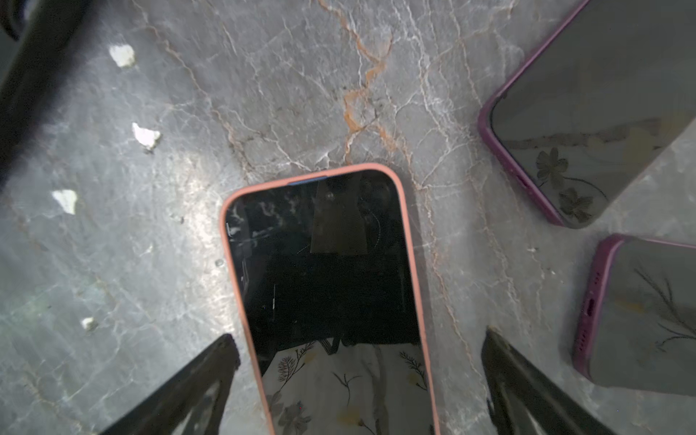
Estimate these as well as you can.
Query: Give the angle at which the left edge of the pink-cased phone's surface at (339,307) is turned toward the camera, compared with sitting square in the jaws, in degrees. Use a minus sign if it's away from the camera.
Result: 4
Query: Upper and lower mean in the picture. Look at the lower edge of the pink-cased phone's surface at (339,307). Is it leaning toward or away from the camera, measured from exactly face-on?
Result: Away
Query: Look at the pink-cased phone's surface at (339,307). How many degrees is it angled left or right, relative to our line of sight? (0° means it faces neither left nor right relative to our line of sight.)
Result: Right by 1°
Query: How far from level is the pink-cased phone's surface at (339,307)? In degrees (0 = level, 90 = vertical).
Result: 3°
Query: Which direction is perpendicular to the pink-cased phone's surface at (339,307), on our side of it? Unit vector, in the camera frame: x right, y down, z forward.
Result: [0.04, 0.18, -0.98]
